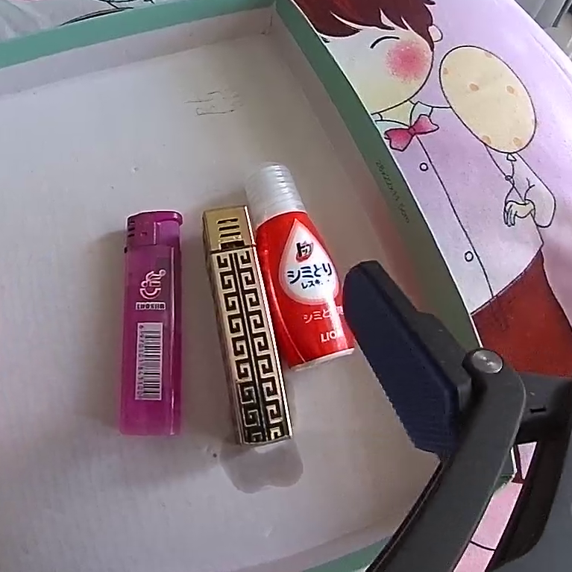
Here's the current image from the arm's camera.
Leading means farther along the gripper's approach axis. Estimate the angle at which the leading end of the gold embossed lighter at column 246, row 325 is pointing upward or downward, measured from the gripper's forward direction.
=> 41 deg up
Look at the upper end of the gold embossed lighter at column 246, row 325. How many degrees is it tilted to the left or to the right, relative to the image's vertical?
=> 10 deg left
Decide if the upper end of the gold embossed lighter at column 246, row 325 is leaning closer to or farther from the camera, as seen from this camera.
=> Farther
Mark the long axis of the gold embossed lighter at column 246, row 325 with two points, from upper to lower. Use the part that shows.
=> column 222, row 207 and column 266, row 443
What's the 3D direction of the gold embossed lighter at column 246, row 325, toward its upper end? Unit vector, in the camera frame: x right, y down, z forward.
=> (-0.23, -0.95, 0.20)
